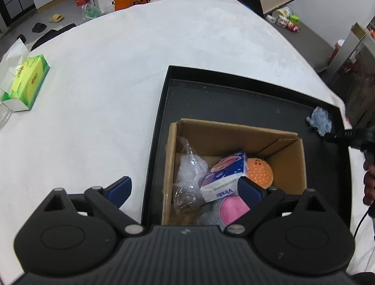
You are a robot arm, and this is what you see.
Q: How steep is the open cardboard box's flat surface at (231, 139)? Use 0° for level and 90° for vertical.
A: 85°
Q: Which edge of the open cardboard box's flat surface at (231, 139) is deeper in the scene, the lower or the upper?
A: The lower edge
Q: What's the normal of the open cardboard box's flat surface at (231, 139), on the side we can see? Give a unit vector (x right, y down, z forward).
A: [-0.05, 0.90, -0.44]
